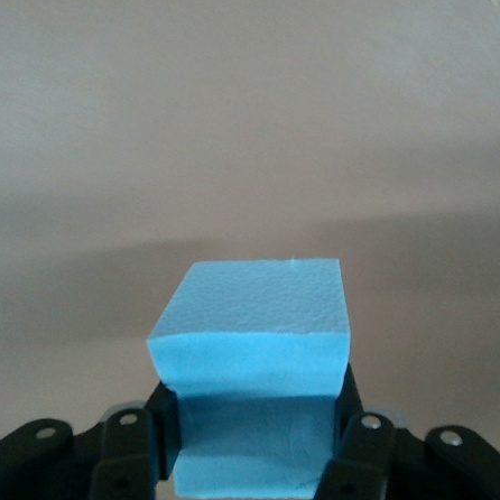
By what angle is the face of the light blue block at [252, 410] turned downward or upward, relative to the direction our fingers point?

Downward by 10 deg.

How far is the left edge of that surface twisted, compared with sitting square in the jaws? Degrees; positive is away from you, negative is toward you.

1

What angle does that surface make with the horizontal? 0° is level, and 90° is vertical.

4 deg.

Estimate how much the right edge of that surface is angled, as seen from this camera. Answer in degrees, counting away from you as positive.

-6

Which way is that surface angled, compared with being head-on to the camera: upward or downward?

Downward.

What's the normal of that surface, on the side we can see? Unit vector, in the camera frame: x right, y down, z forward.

(-0.10, 0.29, -0.95)

